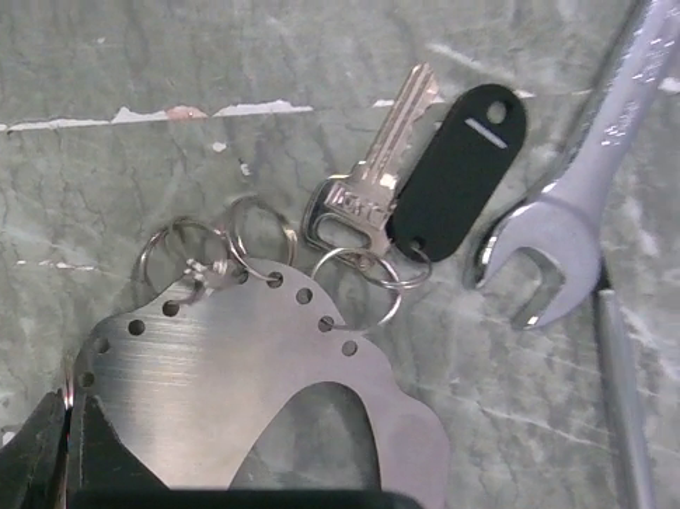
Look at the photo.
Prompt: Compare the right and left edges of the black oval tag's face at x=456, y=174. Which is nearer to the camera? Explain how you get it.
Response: Normal (right, down, forward): x=0.42, y=0.05, z=-0.91
Result: The left edge

